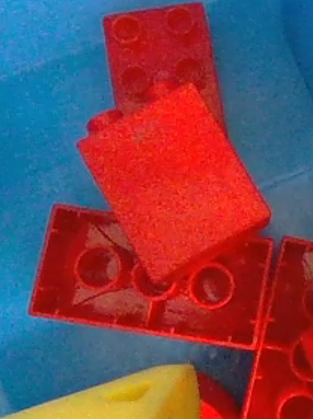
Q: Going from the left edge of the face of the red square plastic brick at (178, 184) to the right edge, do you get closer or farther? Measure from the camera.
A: Closer
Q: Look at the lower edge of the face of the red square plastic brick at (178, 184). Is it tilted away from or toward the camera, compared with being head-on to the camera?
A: Toward the camera
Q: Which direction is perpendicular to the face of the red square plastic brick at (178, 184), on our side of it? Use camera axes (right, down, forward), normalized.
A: (-0.22, -0.11, -0.97)
